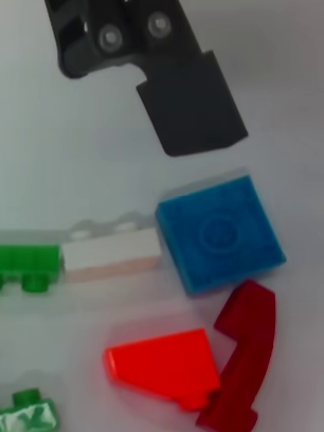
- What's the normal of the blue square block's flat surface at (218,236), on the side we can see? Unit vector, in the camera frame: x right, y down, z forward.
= x=0.17, y=-0.32, z=-0.93
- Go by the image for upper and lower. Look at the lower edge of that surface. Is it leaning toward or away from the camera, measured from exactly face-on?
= Toward the camera
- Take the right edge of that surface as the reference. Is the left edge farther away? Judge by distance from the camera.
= No
